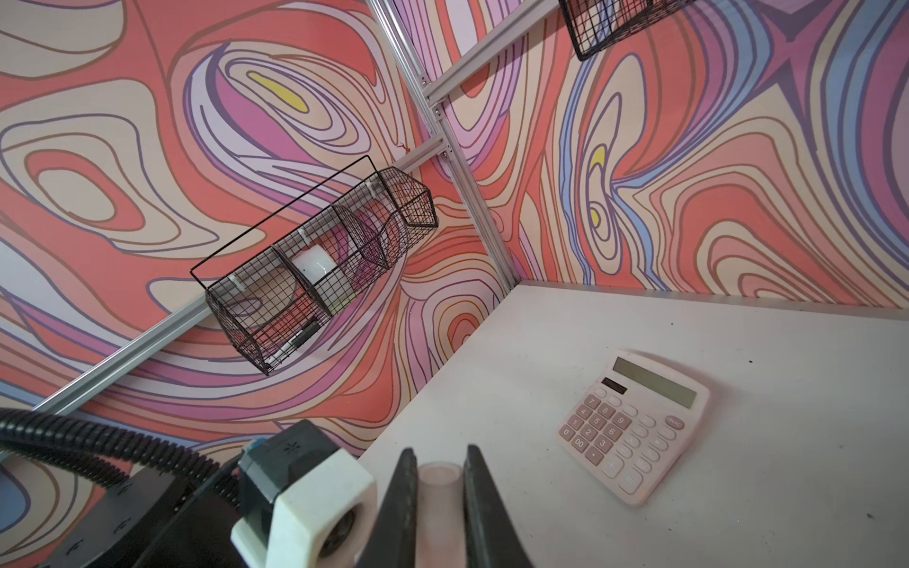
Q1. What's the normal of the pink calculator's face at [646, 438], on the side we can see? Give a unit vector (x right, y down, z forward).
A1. x=-0.57, y=-0.71, z=-0.42

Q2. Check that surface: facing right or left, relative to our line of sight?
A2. Left

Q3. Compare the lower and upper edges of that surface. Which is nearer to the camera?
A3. The lower edge

